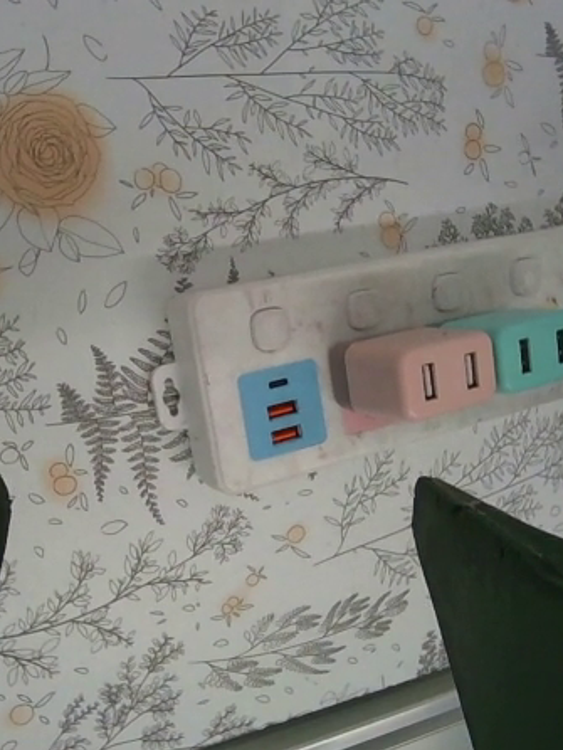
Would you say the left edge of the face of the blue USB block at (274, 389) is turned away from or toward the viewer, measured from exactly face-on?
Toward.
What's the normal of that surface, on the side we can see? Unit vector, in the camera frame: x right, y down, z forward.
(0.46, 0.06, -0.88)
